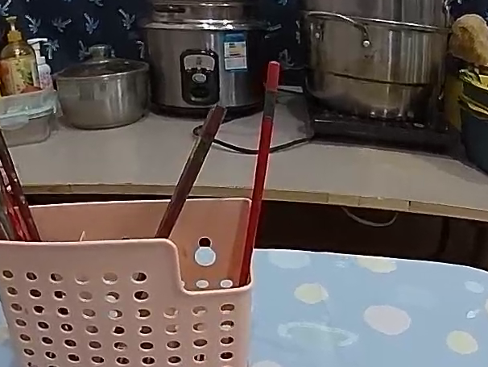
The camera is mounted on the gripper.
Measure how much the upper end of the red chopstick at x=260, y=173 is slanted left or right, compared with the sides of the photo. Right by 8 degrees
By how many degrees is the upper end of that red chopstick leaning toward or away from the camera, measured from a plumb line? Away by 15 degrees
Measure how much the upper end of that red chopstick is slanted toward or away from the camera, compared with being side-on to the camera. Toward by 6 degrees
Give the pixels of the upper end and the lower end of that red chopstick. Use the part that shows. x=274, y=61 and x=242, y=286
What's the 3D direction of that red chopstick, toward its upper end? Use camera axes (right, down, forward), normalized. [0.15, -0.98, -0.13]
